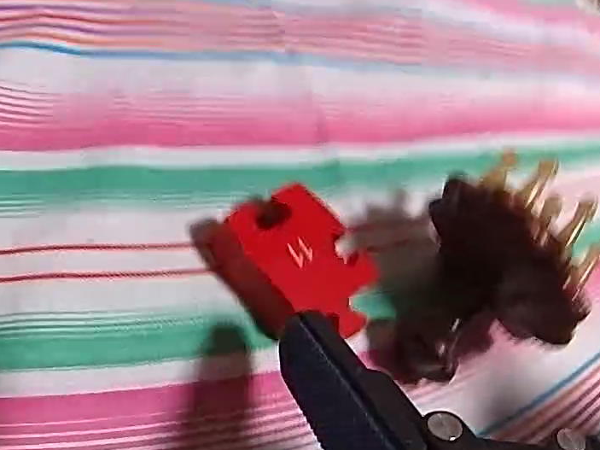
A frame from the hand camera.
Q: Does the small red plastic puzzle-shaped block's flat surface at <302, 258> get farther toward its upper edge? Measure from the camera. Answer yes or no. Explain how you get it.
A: Normal (right, down, forward): x=0.39, y=-0.45, z=-0.80
Result: Yes.
